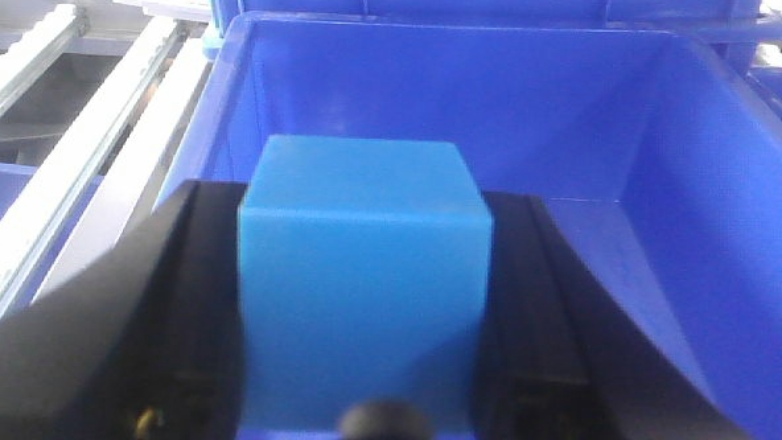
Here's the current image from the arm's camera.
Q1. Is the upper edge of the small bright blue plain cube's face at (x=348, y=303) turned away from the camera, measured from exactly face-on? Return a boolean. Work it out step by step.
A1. Normal (right, down, forward): [0.00, 0.46, -0.89]
Result: False

